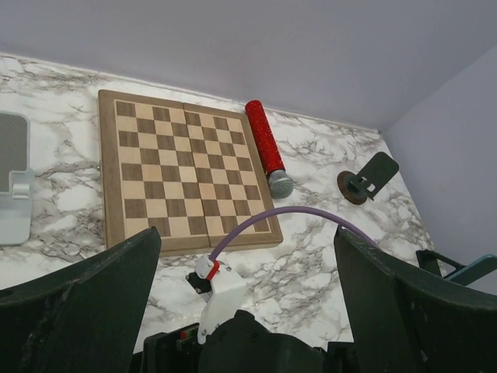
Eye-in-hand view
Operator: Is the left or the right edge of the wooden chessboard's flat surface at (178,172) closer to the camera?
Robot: the left edge
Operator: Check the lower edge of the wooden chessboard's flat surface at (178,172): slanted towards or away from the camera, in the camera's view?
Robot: towards the camera
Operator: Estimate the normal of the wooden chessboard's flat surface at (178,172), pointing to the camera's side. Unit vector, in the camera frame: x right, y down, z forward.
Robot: [0.46, -0.49, -0.74]
